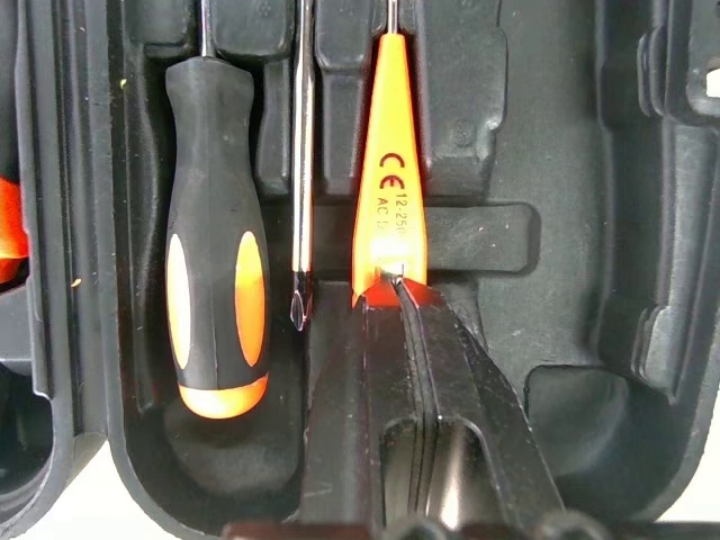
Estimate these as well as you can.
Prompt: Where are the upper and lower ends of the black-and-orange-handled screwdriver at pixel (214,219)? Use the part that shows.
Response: (206,0) and (223,418)

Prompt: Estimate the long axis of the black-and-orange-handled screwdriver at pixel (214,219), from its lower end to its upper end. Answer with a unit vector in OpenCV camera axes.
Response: [-0.04, -1.00, -0.01]

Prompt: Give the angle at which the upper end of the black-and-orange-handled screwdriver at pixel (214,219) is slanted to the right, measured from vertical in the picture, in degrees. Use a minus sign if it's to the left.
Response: -2

